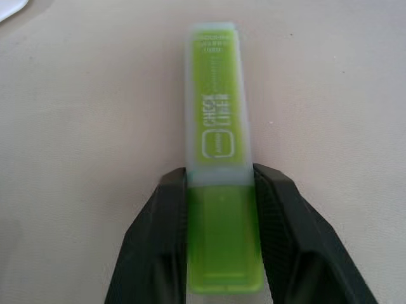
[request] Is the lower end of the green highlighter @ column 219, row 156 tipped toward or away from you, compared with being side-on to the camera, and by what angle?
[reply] 22 deg toward me
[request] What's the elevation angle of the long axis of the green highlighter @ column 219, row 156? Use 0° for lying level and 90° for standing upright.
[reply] 4 deg
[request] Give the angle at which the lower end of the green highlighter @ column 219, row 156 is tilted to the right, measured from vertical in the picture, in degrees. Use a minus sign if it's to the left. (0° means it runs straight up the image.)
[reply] 4
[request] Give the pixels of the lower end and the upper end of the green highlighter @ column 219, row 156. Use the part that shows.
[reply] column 229, row 293 and column 209, row 22
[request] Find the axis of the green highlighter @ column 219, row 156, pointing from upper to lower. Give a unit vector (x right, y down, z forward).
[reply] (0.05, 0.95, -0.31)
